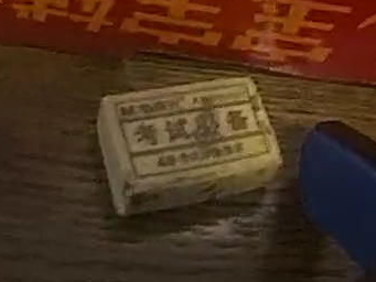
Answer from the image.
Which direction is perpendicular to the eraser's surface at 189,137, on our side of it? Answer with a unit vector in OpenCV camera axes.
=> (0.16, -0.48, -0.86)
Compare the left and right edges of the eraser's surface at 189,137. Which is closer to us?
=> left
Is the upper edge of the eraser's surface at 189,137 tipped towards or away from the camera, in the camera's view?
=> away
